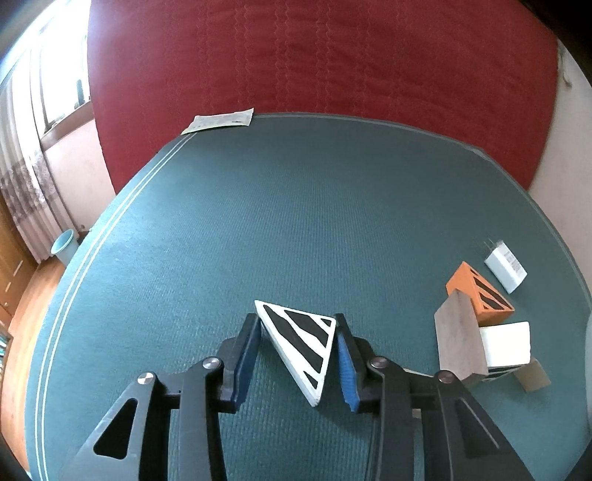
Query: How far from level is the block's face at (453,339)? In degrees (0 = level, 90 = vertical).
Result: 86 degrees
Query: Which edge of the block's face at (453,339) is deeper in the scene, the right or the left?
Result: the left edge
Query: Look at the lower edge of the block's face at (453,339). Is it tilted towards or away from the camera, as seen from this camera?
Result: towards the camera
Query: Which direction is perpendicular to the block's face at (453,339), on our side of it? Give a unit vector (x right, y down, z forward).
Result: x=-0.97, y=-0.22, z=0.11
